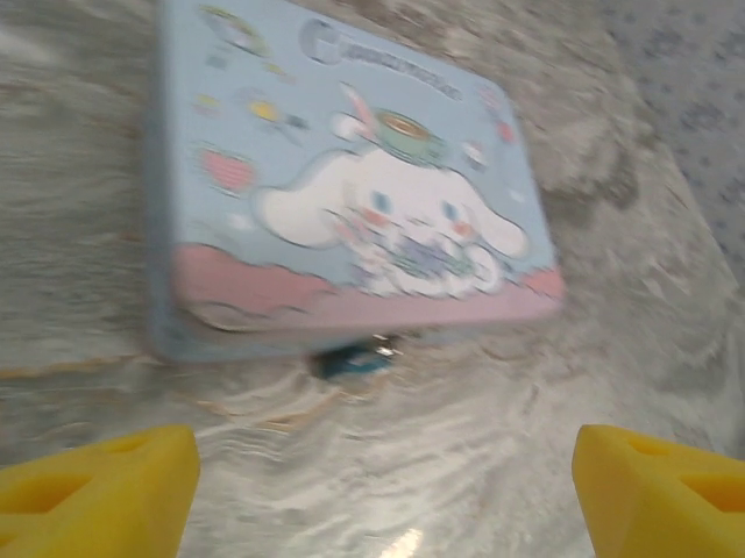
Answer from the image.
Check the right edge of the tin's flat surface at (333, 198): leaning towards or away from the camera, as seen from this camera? away from the camera
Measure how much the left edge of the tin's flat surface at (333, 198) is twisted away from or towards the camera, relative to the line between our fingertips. towards the camera by 35°
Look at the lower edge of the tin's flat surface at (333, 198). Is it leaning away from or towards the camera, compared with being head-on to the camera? towards the camera
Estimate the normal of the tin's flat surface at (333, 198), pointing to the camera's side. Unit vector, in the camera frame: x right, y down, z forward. (0.54, -0.31, -0.78)
